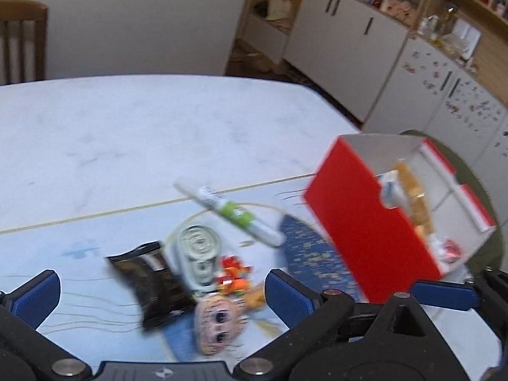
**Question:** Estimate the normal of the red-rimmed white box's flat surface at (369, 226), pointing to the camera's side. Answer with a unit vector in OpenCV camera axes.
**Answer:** (-0.81, 0.11, -0.57)

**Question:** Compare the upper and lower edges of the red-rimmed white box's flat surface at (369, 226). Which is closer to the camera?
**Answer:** The upper edge

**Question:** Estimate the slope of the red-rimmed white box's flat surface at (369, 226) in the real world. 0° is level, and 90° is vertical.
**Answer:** 90 degrees

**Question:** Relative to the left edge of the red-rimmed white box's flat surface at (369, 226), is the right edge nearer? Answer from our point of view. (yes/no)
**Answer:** Yes

